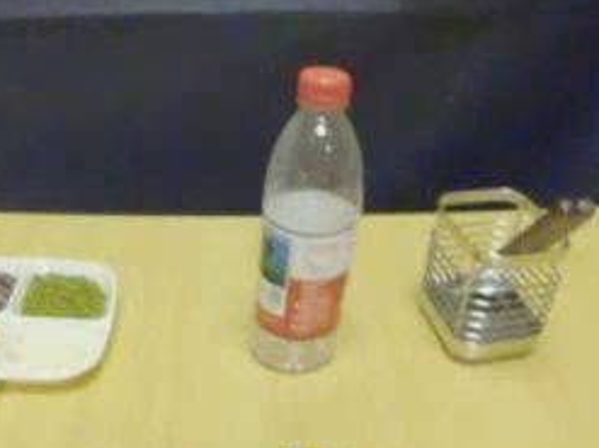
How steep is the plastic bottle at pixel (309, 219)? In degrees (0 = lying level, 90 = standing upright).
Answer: 85°
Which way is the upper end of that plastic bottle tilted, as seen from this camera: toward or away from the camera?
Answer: Toward the camera
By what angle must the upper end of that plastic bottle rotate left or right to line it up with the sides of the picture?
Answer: Turn it 7° left
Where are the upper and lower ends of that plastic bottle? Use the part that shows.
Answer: (324, 66) and (287, 371)
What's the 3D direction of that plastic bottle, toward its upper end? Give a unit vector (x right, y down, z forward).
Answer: [0.09, -0.91, -0.40]
